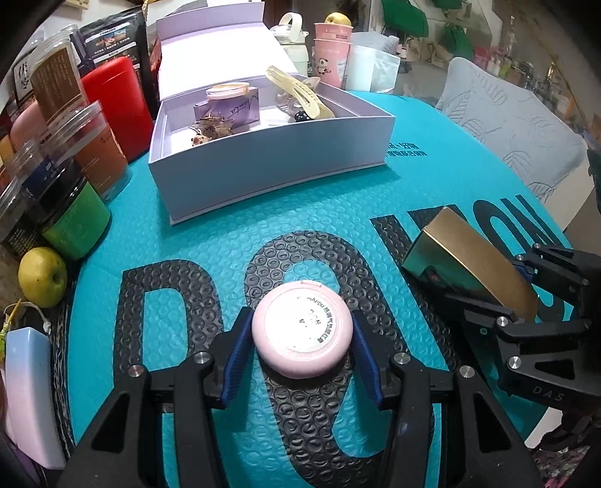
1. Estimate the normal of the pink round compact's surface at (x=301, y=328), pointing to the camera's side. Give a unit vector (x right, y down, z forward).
x=0.05, y=-0.64, z=-0.76
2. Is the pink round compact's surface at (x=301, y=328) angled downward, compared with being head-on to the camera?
no
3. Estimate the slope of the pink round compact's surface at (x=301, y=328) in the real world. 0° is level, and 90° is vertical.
2 degrees
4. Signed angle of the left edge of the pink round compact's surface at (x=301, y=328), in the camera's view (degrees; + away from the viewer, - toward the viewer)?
-3
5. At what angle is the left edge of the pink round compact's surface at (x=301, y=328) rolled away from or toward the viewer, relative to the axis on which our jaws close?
2 degrees toward the viewer
